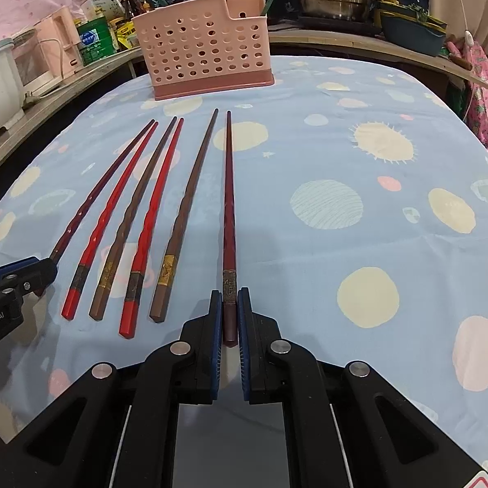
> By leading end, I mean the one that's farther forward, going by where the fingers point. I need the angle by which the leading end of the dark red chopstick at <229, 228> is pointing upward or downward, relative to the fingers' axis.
37 deg upward.
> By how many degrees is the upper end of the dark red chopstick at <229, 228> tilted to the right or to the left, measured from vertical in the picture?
0 deg.
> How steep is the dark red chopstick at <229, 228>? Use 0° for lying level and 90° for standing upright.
1 deg.
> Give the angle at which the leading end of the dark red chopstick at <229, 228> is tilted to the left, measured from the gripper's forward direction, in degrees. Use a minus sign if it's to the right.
1
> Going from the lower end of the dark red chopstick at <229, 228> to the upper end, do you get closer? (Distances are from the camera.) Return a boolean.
False
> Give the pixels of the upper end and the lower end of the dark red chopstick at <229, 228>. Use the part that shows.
<228, 111> and <230, 346>
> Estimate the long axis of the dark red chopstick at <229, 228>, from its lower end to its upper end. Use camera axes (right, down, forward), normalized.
[-0.04, -0.80, 0.60]
